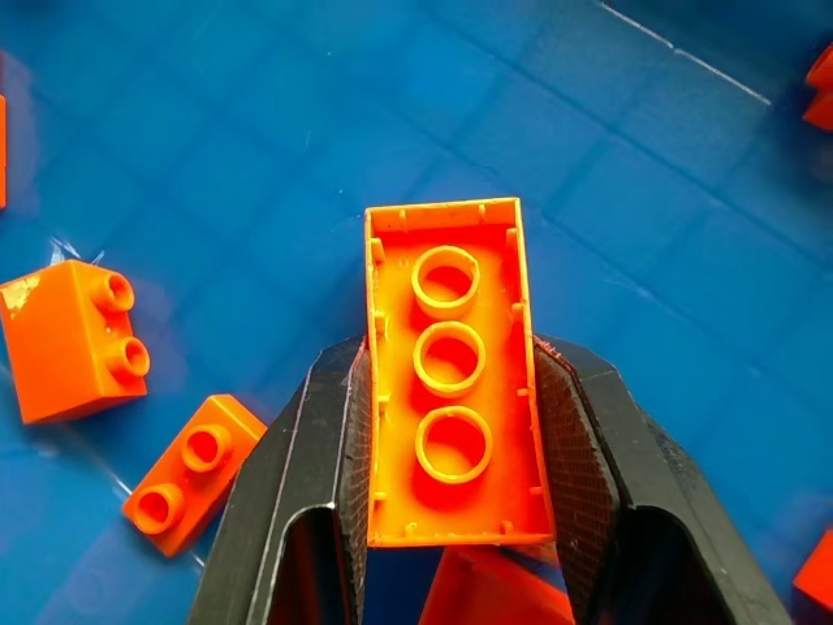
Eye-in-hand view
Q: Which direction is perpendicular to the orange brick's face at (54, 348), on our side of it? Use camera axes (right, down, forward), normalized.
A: x=-0.09, y=-0.14, z=-0.99
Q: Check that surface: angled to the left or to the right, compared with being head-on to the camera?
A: left
